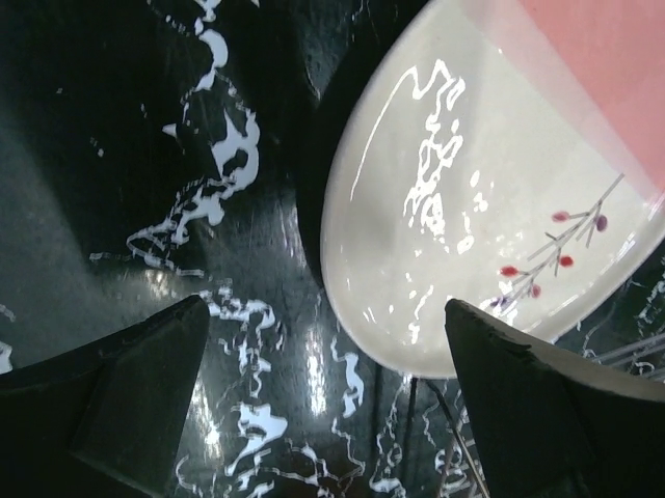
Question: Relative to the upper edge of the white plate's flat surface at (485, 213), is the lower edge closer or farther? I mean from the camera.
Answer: Farther

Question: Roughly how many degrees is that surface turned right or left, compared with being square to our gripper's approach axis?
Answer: 20 degrees right

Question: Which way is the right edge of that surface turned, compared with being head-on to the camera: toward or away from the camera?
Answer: Away

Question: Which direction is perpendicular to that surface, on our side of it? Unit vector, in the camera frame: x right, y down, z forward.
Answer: x=0.33, y=0.50, z=-0.80

